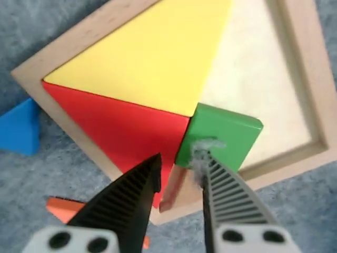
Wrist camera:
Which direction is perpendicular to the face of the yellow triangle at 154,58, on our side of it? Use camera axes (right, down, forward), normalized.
(-0.02, 0.55, -0.84)

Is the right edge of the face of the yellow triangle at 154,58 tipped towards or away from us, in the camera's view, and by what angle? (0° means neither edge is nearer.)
Towards by 4°.

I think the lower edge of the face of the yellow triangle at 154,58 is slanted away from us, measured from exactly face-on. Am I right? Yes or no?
Yes.

